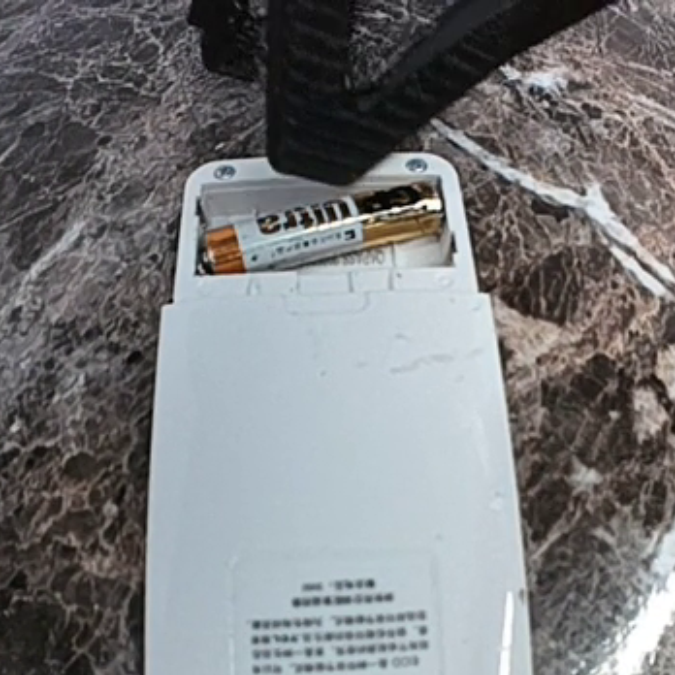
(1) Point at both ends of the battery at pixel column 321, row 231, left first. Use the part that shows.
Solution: column 201, row 261 and column 444, row 206
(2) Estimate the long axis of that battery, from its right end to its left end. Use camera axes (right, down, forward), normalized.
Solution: (-0.96, 0.24, -0.13)
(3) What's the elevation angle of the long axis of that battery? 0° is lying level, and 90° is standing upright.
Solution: 2 degrees
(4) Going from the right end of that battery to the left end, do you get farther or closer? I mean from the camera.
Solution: closer
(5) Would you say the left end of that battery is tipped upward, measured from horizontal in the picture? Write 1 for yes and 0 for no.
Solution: 0
